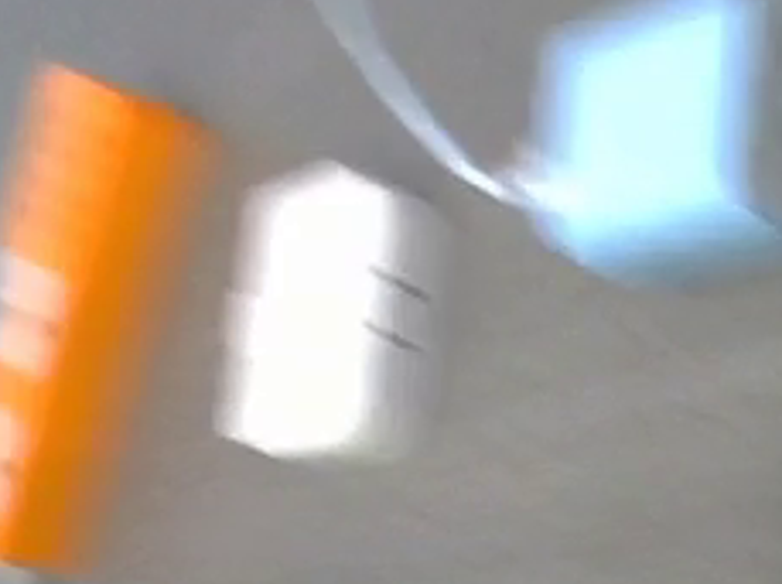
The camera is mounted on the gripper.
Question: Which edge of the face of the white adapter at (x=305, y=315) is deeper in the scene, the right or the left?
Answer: The left edge

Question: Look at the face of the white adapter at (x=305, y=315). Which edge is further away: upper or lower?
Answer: The upper edge

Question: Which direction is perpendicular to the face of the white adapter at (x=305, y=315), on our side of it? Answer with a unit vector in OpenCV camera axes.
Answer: x=-0.81, y=-0.24, z=-0.53

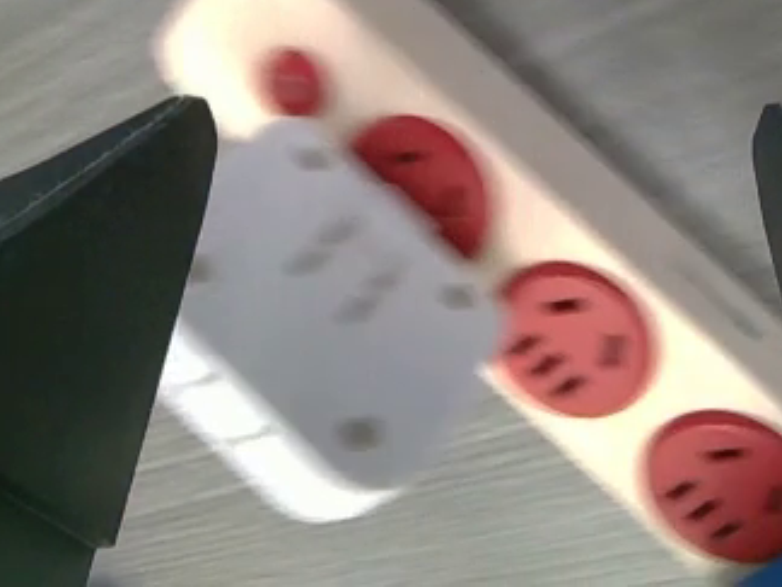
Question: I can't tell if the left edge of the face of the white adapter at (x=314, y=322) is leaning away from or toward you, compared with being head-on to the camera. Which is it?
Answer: Toward

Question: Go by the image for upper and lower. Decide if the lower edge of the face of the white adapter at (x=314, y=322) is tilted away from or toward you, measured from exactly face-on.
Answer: Toward

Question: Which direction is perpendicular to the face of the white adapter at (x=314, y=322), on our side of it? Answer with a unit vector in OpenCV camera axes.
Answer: x=0.38, y=-0.39, z=-0.84

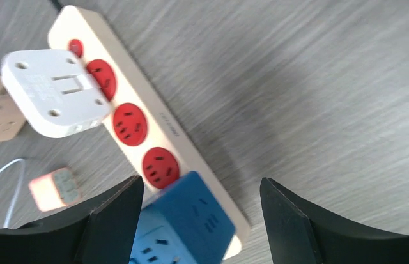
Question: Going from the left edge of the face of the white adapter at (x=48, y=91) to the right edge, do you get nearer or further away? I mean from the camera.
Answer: Further away

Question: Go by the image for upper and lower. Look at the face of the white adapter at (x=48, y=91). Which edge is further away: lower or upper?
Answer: The upper edge

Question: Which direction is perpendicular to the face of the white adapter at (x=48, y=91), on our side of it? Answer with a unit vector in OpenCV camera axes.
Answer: x=0.61, y=-0.51, z=-0.61

